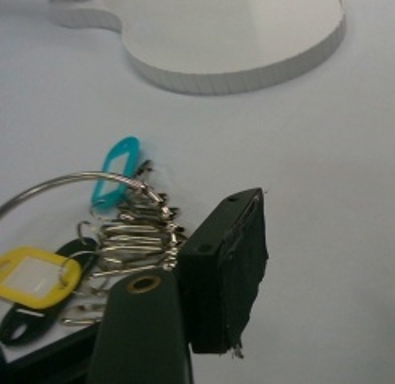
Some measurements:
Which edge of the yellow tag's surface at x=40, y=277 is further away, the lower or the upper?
Upper.
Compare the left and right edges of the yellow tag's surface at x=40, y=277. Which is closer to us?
Right.
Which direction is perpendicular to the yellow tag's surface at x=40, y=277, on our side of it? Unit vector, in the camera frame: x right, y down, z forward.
[-0.39, -0.62, -0.68]
